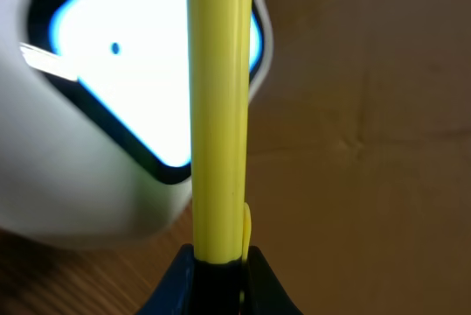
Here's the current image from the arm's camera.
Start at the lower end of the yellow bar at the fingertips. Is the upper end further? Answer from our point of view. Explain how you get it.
Ends: upper x=219, y=0; lower x=219, y=263
Axis, lower to upper (right, down, forward): (0.02, -0.94, -0.34)
Result: Nope.
